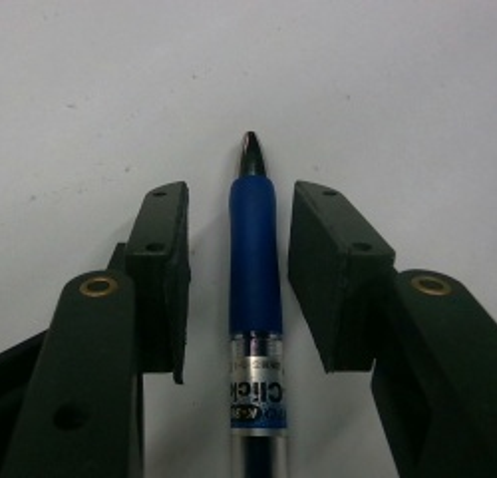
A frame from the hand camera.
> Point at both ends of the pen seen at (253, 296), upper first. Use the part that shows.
(249, 132) and (258, 477)
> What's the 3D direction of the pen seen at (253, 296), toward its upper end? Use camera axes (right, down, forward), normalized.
(-0.02, -0.92, 0.39)
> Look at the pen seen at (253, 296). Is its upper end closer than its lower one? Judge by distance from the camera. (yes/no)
No.
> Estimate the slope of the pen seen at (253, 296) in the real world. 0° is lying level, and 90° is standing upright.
1°.
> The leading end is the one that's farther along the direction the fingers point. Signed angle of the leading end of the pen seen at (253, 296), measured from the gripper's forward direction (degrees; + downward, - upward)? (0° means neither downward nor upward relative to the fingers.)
-50
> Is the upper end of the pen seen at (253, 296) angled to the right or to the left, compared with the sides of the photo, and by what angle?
Left by 1°.
